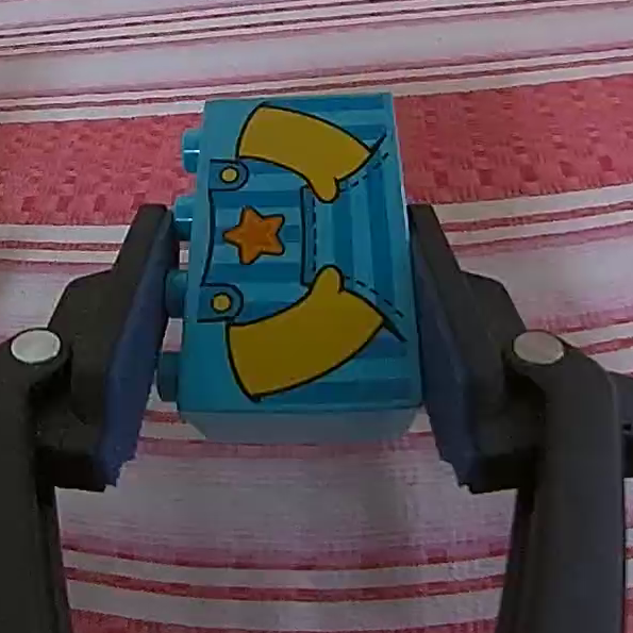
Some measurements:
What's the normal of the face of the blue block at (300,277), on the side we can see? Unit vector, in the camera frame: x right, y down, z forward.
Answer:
(-0.03, -0.35, -0.94)
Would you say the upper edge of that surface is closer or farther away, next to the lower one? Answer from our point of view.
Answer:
farther away
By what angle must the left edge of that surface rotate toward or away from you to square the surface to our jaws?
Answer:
turn it 4 deg toward me
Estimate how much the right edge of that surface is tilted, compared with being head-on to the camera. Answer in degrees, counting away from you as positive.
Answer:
-3
